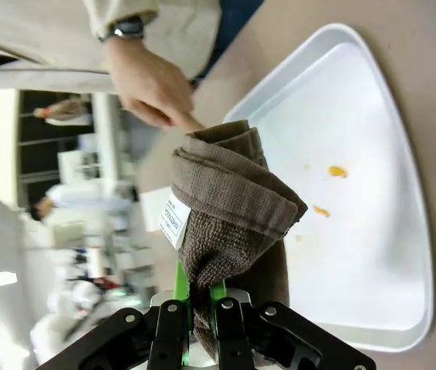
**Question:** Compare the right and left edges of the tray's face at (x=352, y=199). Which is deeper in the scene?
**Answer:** the left edge

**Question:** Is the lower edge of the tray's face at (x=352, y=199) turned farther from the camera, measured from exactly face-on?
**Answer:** yep

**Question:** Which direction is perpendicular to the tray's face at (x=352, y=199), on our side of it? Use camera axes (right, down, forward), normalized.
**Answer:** [-0.86, 0.12, -0.49]

